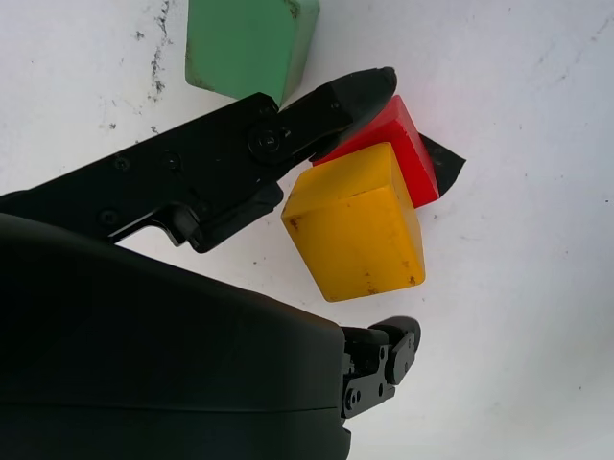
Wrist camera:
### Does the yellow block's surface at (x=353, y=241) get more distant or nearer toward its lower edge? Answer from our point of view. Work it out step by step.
Normal (right, down, forward): x=-0.18, y=0.54, z=-0.82
Result: more distant

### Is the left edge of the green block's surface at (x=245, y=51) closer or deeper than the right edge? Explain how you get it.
Normal (right, down, forward): x=-0.11, y=0.49, z=-0.87
Result: deeper

